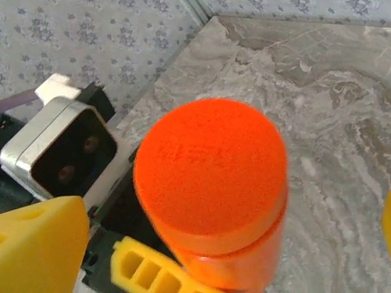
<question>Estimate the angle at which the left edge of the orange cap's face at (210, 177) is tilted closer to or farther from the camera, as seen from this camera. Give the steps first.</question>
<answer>Normal (right, down, forward): x=-0.13, y=-0.50, z=-0.86
Result: 6° farther.</answer>
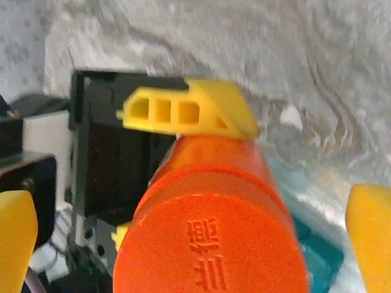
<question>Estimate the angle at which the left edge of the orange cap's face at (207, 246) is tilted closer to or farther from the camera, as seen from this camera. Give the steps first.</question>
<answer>Normal (right, down, forward): x=-0.07, y=0.18, z=-0.98
Result: 2° farther.</answer>
